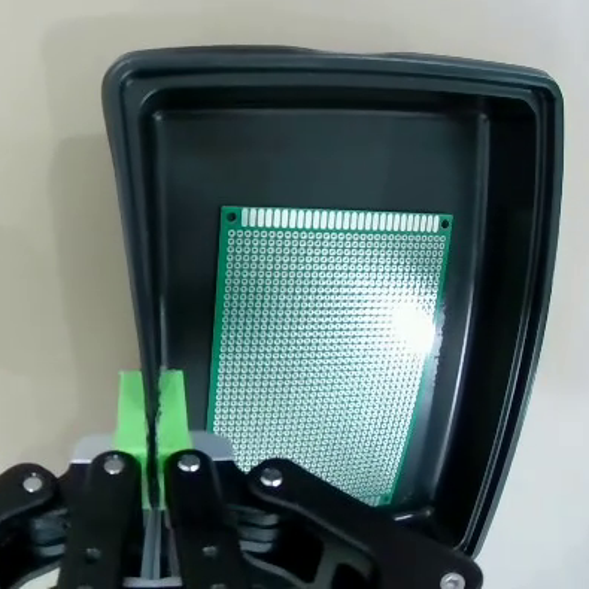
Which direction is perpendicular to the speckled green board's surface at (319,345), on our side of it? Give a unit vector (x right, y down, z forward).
x=0.30, y=0.30, z=-0.91

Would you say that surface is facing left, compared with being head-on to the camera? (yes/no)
no

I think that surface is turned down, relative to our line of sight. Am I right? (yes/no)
yes

